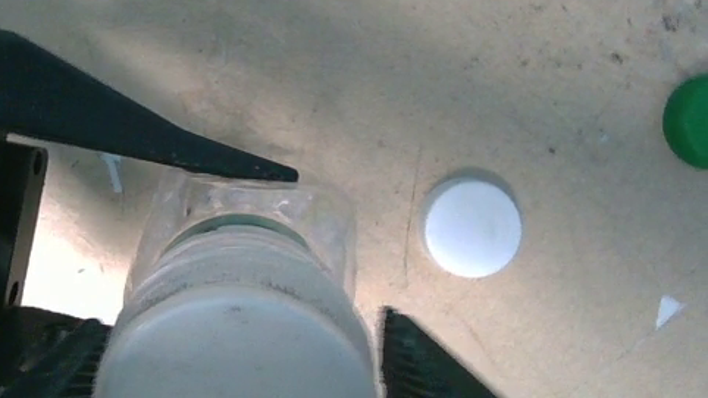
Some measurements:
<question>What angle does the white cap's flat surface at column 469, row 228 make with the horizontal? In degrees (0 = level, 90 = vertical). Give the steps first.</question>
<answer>Normal (right, down, forward): (0.15, 0.06, -0.99)
Up: (0.16, 0.08, -0.98)
Result: 2 degrees</answer>
